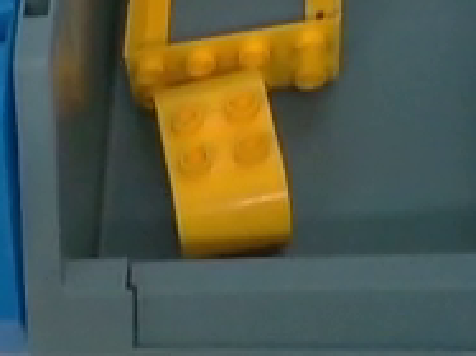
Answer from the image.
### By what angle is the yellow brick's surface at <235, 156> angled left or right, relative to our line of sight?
left by 1°

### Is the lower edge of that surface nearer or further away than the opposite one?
nearer

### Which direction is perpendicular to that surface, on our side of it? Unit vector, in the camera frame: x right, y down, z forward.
[-0.01, -0.48, -0.88]

